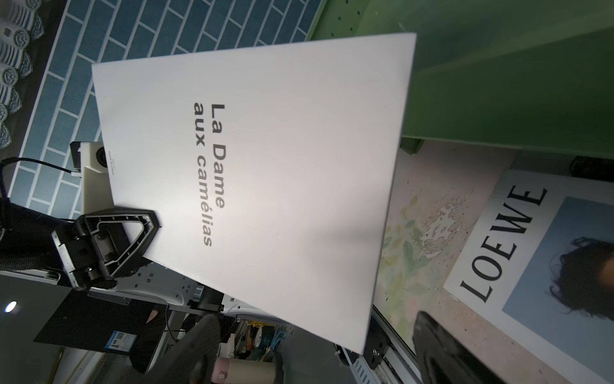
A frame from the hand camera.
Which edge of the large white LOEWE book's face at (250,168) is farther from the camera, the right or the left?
the left edge
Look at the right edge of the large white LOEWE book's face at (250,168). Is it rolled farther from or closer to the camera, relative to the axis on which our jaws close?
closer to the camera
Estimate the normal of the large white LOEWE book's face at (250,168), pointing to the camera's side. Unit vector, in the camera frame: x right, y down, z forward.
[-0.40, 0.17, -0.90]
